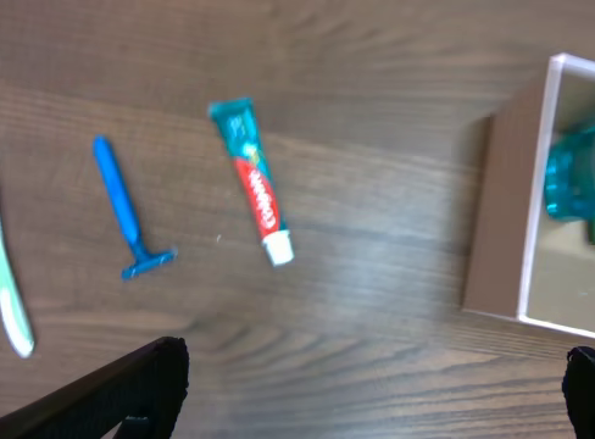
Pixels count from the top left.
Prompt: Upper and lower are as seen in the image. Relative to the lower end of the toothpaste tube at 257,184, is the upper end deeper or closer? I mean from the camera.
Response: deeper

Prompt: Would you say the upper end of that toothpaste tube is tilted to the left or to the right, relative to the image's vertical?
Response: left

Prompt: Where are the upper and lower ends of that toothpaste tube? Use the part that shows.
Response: 228,99 and 284,263

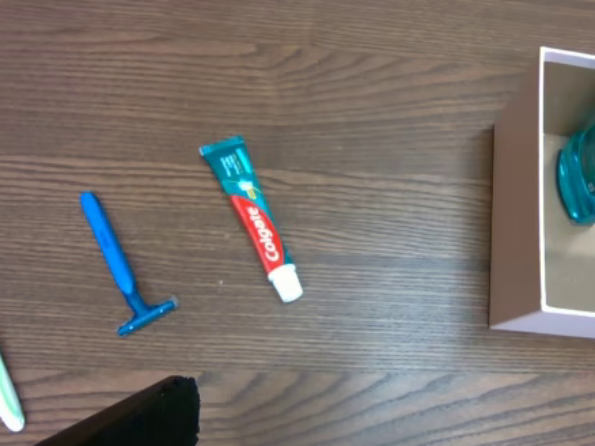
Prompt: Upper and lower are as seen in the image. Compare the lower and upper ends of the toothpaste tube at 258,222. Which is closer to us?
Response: lower

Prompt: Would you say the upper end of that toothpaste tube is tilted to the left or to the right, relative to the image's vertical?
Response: left

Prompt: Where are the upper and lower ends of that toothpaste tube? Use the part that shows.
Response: 221,140 and 294,299

